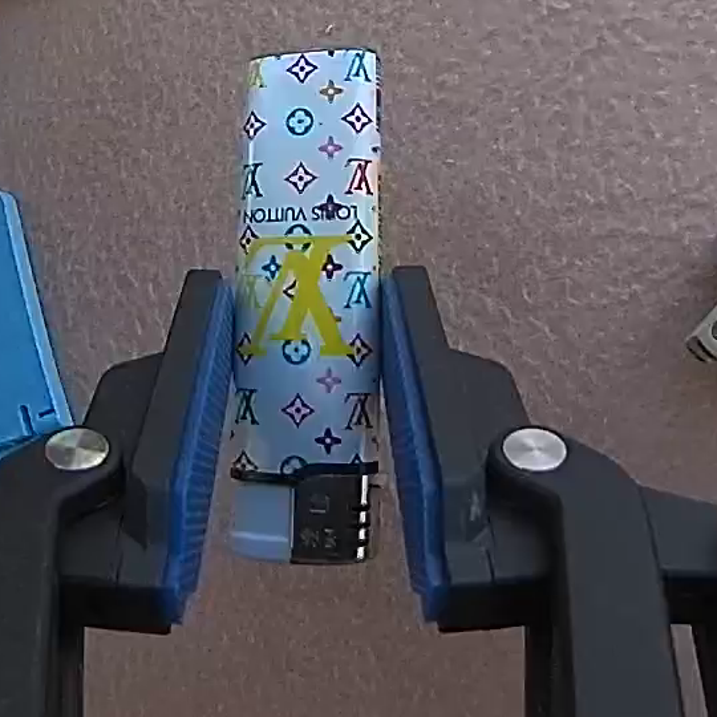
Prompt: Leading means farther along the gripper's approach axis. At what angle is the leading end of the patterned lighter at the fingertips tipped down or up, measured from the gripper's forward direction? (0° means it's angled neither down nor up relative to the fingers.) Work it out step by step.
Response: Ends: upper (299, 47); lower (311, 562)
Axis, lower to upper (right, down, forward): x=-0.04, y=-1.00, z=0.02
Fingers: x=-0.06, y=-0.56, z=0.83
Result: up by 55 degrees

